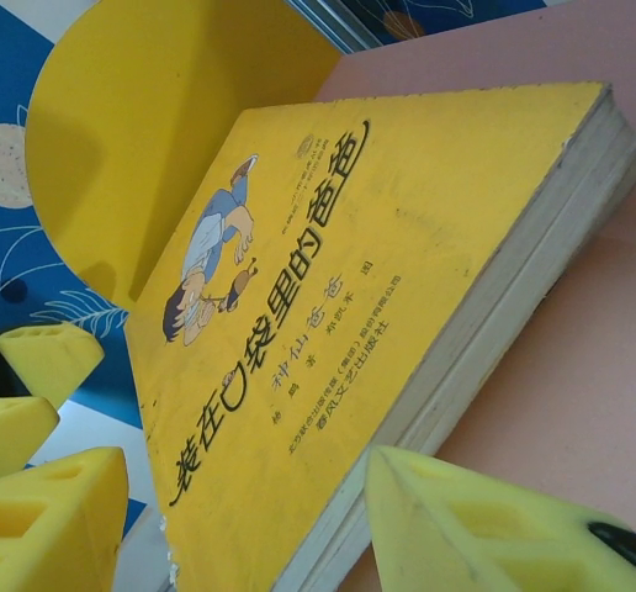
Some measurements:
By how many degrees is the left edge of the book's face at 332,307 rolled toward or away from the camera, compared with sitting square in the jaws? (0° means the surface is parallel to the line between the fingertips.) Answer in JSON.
{"direction": "away", "degrees": 55}
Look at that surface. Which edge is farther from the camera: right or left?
Left.
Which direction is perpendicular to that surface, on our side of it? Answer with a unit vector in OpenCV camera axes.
x=-0.74, y=-0.41, z=-0.53
